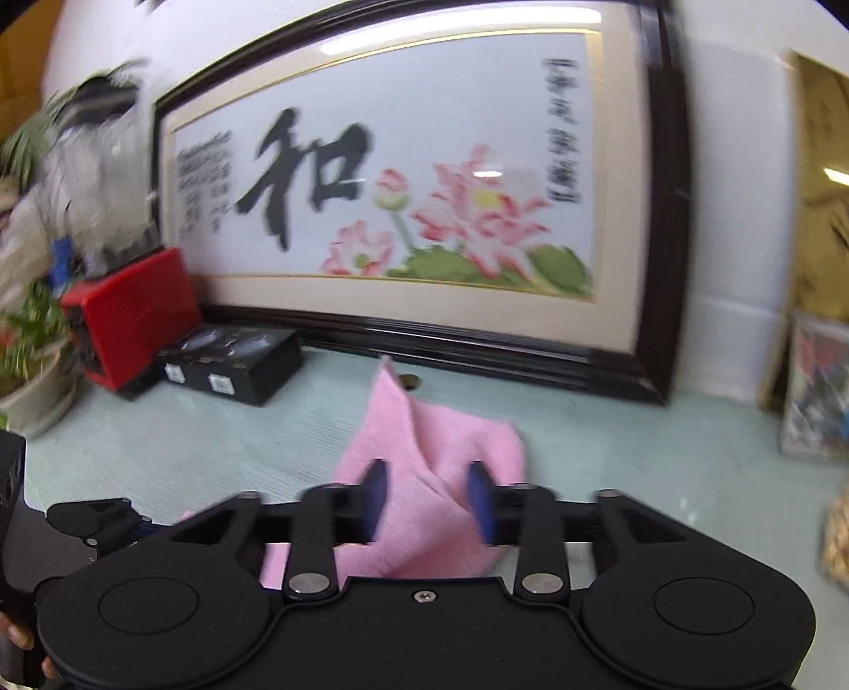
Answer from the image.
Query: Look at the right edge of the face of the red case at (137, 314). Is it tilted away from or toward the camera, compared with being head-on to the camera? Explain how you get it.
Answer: Normal (right, down, forward): x=0.90, y=0.12, z=-0.41
Result: away from the camera
